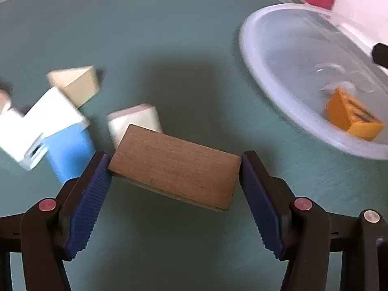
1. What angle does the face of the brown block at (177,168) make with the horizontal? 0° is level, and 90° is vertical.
8 degrees
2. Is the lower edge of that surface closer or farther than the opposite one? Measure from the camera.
Closer
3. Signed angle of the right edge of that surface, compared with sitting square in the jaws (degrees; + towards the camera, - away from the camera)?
0
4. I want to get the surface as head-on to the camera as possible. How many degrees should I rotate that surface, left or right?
Turn it left by 1 degree
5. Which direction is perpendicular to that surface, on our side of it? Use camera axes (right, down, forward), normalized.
[0.07, -0.39, -0.92]
